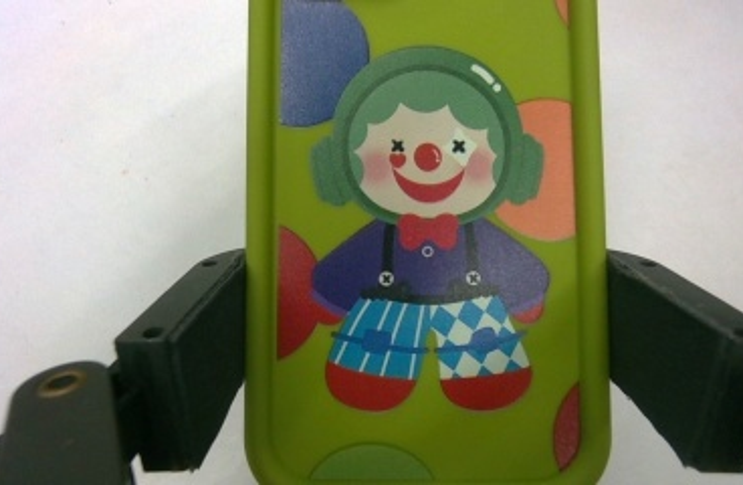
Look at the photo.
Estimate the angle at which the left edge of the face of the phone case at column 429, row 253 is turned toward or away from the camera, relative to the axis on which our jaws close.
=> 1 degree toward the camera.
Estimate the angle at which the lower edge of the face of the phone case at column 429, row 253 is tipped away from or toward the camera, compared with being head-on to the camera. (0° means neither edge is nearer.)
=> 1 degree toward the camera.
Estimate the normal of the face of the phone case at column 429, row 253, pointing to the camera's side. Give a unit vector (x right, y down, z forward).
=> [-0.01, -0.04, -1.00]
